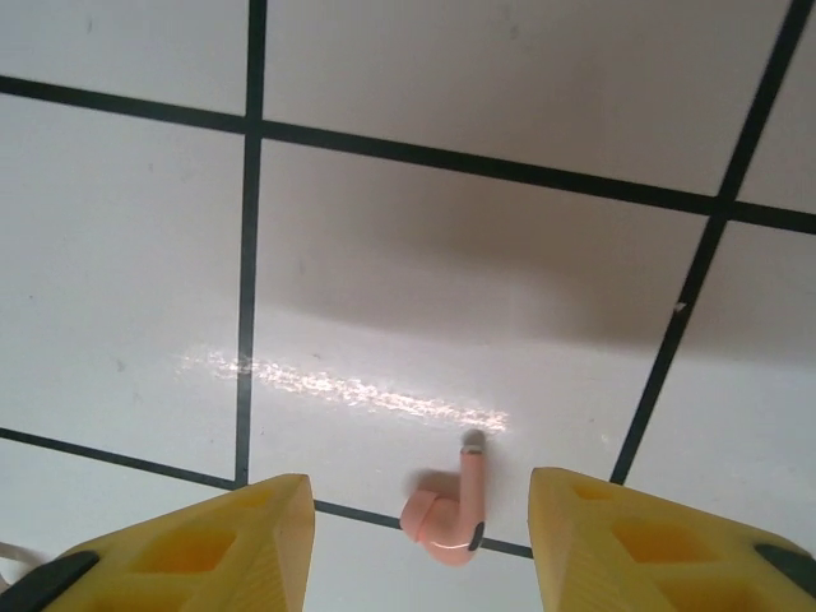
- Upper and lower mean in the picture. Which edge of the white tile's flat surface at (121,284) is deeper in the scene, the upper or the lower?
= the lower edge
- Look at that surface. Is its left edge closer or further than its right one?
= further
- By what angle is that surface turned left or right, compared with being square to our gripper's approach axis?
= 8° left
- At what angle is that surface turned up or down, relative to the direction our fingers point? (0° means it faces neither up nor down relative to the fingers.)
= 5° up
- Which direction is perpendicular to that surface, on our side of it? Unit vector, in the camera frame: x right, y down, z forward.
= x=-0.14, y=0.35, z=-0.93
